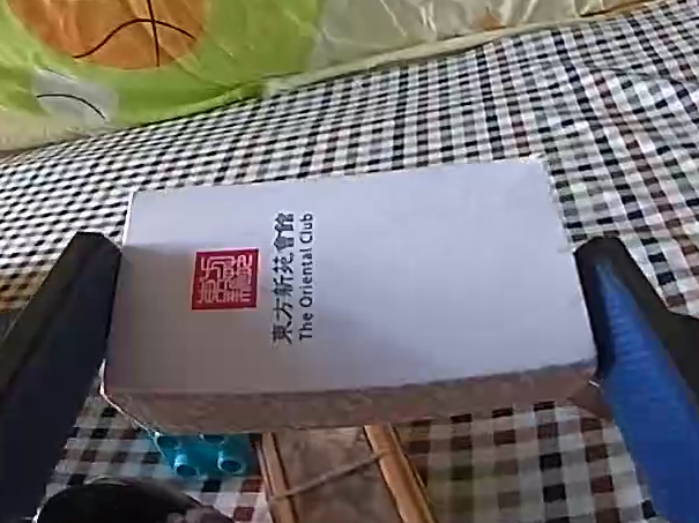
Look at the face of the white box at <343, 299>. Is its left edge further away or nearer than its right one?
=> further away
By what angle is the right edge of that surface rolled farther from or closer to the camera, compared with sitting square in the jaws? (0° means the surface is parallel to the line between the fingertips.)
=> 8 degrees closer to the camera
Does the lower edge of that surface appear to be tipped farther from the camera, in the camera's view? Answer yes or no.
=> no
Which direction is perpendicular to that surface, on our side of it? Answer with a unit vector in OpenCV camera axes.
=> [-0.13, -0.51, -0.85]
